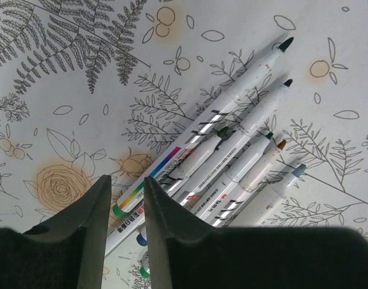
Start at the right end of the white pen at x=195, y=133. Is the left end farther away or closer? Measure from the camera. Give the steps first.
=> Ends: left x=113, y=213; right x=292, y=37
Axis, right to left (right, down, forward): [-0.68, 0.69, 0.25]
Result: farther away
